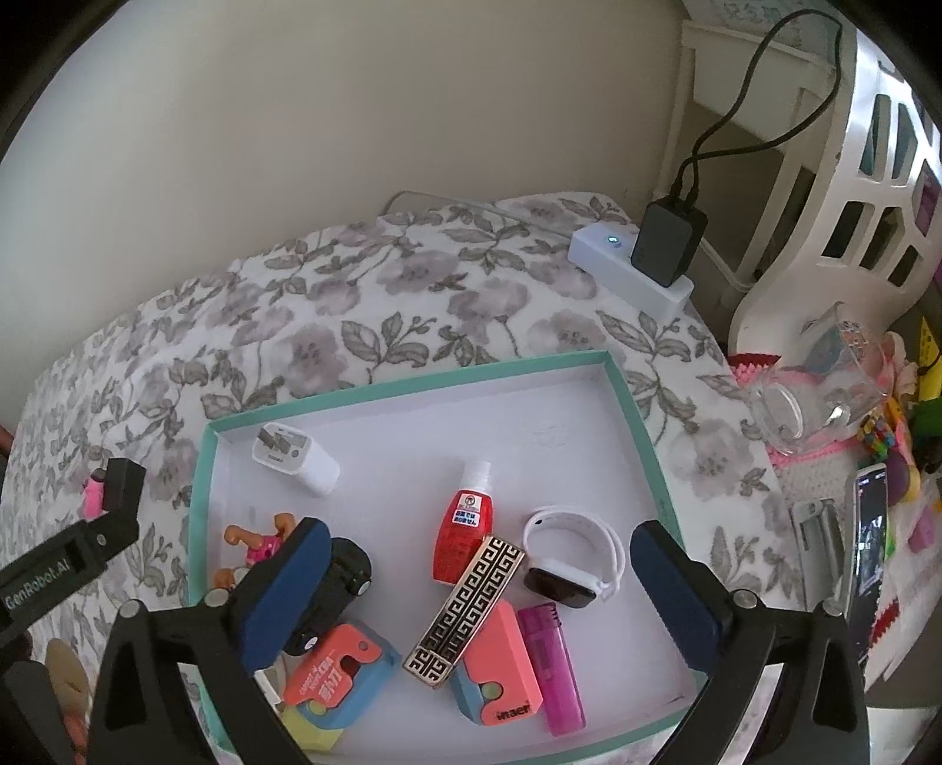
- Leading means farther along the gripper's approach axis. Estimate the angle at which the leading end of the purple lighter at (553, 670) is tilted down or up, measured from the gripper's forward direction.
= 47° up.
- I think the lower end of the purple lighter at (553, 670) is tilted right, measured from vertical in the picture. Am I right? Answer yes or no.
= Yes.
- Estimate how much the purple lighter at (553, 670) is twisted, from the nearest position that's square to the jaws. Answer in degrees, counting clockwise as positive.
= -19
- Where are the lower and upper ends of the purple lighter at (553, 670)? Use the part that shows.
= (571, 733) and (534, 605)
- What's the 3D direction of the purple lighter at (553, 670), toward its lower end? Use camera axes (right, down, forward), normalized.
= (0.24, 0.81, -0.53)
